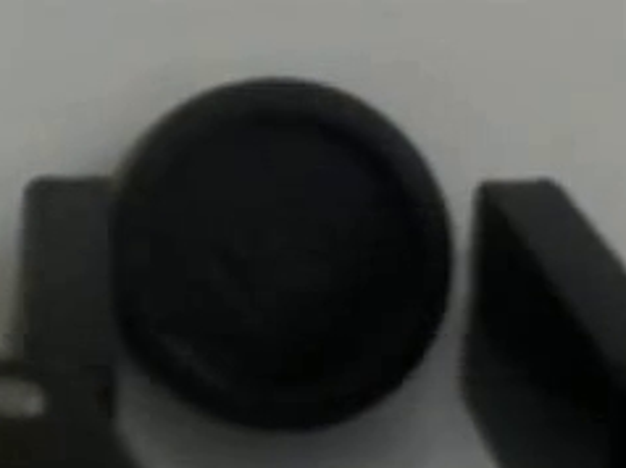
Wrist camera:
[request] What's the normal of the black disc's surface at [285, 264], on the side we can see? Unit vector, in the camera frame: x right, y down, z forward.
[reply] [0.28, -0.10, -0.96]
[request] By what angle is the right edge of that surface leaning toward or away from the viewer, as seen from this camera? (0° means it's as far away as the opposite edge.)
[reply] Away by 15°.
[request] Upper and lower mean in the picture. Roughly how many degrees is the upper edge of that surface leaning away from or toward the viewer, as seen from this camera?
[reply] Away by 5°.
